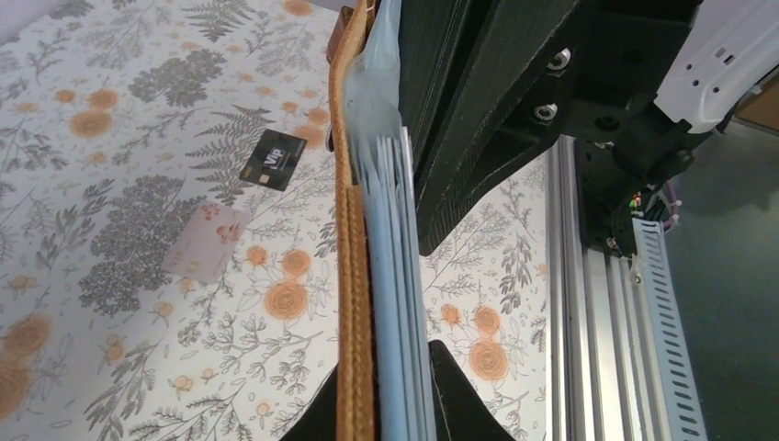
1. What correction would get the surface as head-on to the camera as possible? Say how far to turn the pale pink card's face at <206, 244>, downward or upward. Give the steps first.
Normal (right, down, forward): [0.20, -0.54, -0.81]
Result: turn it 30 degrees down
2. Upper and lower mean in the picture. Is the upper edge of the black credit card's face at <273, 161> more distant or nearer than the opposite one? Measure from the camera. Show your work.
Normal (right, down, forward): [0.20, -0.54, -0.82]
Result: more distant
